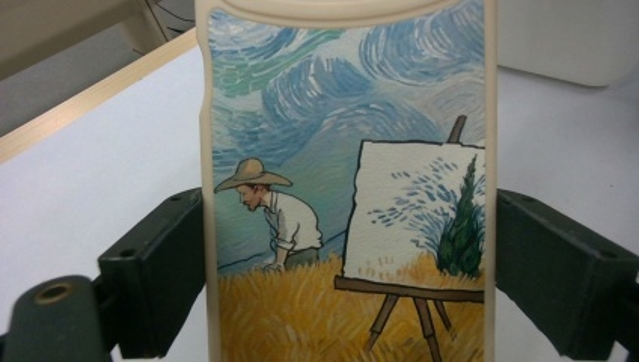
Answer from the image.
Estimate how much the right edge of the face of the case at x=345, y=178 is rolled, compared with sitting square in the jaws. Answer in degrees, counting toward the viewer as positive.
2
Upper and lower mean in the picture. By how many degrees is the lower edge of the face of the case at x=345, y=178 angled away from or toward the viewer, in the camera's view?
1° away
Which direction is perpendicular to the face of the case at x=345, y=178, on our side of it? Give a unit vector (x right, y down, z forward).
x=-0.03, y=0.02, z=-1.00
